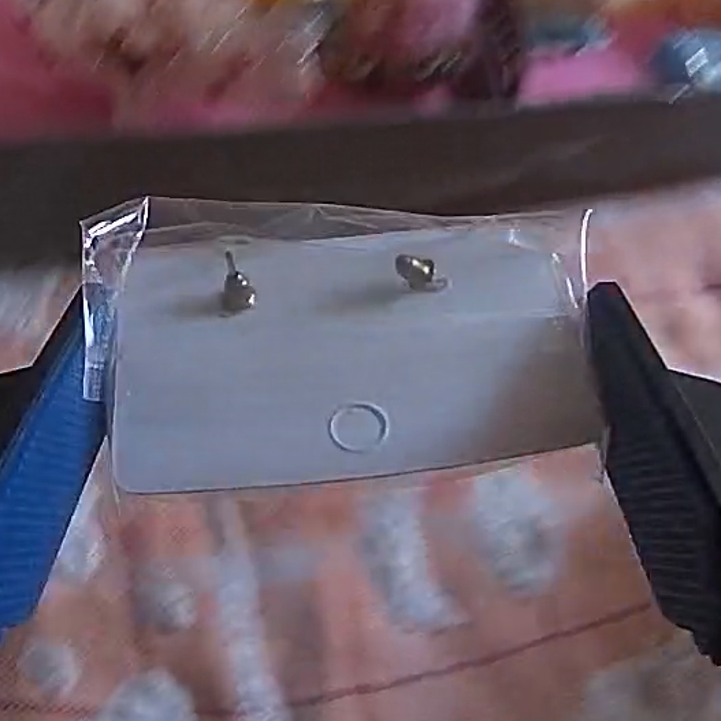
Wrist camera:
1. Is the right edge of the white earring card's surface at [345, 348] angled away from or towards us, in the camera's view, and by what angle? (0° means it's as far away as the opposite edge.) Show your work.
Normal (right, down, forward): x=0.02, y=-0.34, z=-0.94
Result: 0°.
